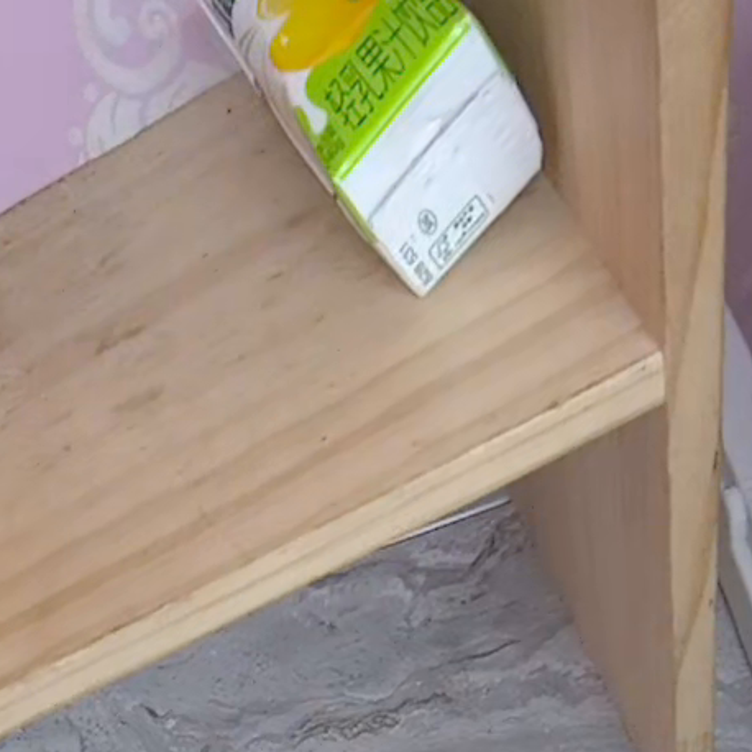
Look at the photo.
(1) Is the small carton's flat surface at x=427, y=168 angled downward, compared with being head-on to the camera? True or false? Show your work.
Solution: Normal (right, down, forward): [0.36, 0.51, -0.78]
Result: True.
